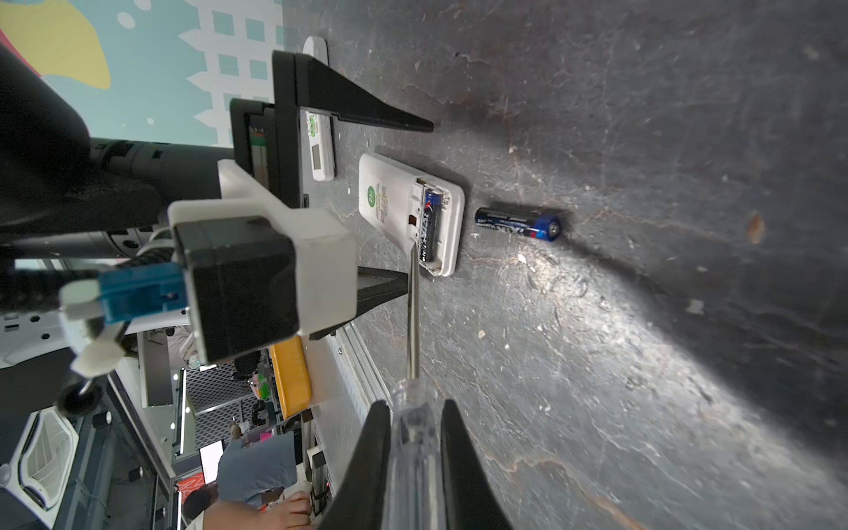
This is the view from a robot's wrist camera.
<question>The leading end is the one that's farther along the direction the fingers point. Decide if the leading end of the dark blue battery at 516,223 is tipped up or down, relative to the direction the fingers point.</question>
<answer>Down</answer>
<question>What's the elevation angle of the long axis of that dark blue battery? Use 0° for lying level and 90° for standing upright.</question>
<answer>1 degree</answer>
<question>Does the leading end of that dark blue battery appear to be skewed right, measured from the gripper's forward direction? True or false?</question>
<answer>False</answer>
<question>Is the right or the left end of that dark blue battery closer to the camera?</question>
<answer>Right</answer>
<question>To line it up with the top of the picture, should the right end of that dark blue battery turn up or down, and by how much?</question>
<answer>Turn it 10 degrees up</answer>
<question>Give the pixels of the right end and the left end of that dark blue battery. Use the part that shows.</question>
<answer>561,231 and 475,215</answer>
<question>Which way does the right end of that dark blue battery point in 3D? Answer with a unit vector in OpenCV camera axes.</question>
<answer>[0.57, 0.25, -0.78]</answer>
